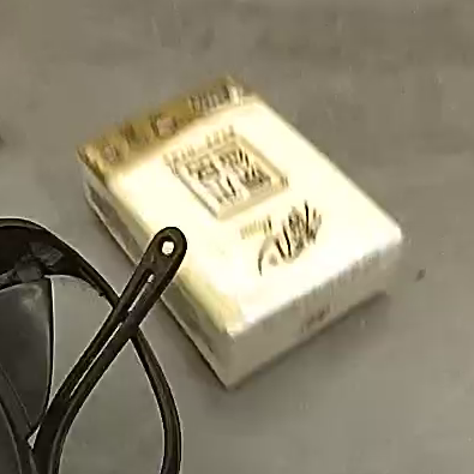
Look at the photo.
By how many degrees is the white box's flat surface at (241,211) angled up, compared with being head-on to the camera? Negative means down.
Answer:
42
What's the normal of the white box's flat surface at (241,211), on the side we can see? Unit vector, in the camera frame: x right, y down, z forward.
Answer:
x=0.00, y=-0.64, z=-0.77
